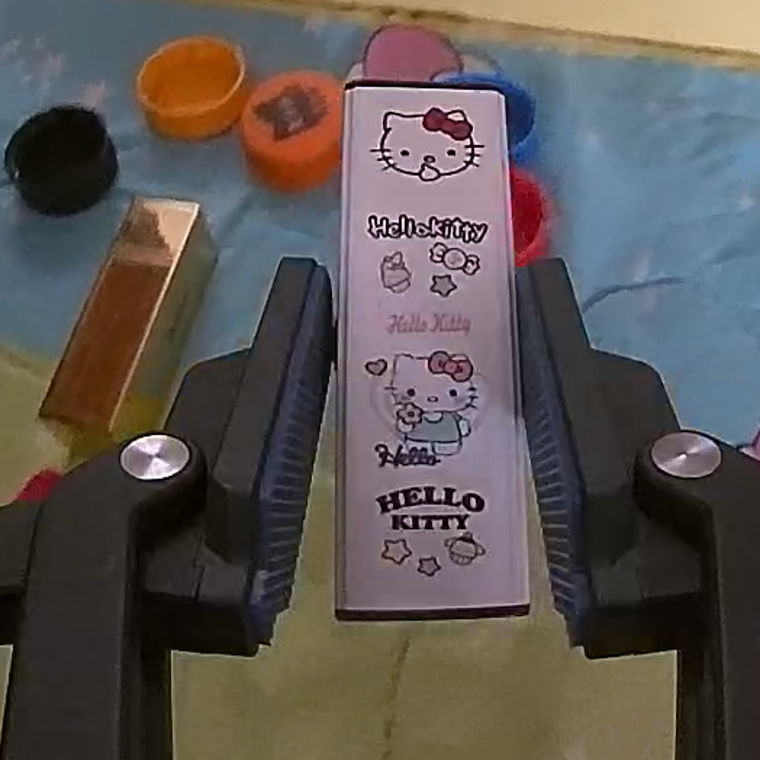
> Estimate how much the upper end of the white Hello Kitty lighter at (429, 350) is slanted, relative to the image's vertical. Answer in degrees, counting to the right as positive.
-1
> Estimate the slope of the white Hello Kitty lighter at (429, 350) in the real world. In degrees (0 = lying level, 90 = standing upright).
14 degrees
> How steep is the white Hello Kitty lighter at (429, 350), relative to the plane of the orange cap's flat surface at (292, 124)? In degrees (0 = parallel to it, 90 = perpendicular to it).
9 degrees
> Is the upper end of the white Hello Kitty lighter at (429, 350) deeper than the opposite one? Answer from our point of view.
Yes
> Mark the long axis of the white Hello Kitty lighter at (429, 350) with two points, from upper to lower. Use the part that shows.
(424, 81) and (434, 617)
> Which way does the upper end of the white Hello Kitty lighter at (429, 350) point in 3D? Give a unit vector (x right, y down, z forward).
x=0.00, y=-0.97, z=0.23
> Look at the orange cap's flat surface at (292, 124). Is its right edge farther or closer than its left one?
Closer
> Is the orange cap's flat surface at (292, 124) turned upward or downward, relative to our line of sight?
Upward
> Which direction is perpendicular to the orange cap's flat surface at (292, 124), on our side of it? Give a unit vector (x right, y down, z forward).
x=-0.10, y=-0.37, z=-0.92
